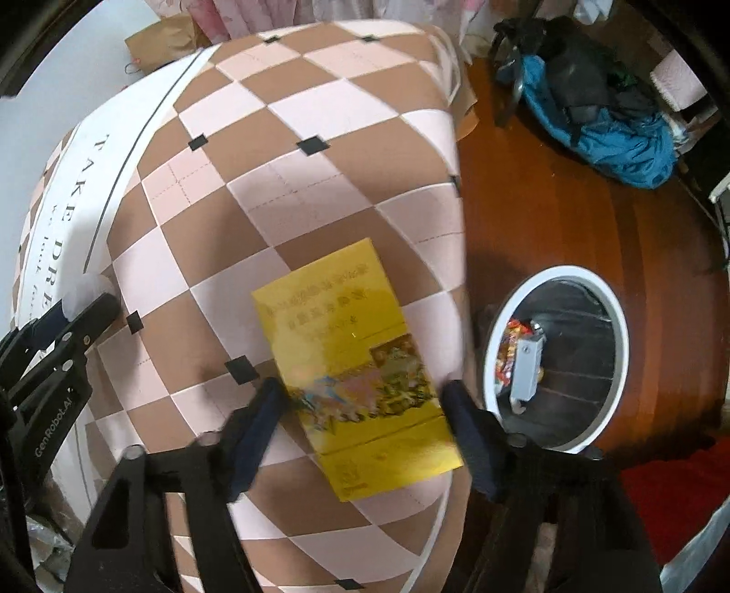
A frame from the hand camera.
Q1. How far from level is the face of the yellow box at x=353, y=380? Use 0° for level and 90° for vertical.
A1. 4°

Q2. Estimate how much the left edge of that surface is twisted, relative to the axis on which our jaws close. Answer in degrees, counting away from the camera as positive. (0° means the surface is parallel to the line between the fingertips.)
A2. 6

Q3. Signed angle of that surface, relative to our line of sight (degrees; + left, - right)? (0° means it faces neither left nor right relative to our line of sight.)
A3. 8

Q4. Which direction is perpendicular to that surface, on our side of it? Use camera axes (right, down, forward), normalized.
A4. x=-0.09, y=-0.06, z=-0.99

